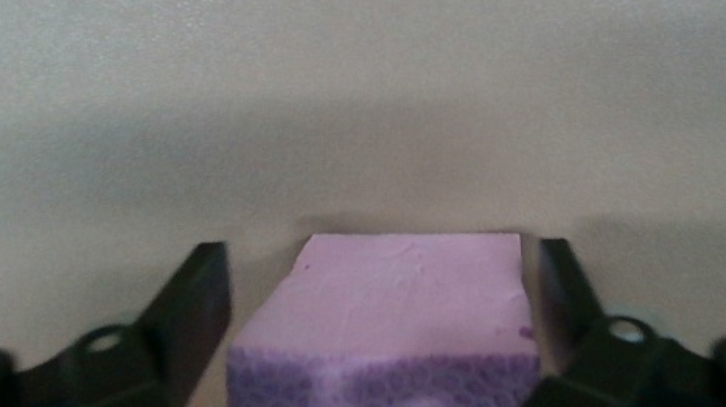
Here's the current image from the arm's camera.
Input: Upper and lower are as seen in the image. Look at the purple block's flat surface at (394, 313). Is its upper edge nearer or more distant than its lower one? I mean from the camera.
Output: More distant.
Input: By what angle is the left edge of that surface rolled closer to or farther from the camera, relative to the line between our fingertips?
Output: Farther by 1 deg.
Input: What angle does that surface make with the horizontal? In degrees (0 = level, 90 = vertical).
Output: 86 deg.
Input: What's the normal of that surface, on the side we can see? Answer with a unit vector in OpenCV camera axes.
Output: [-0.06, -0.94, -0.35]
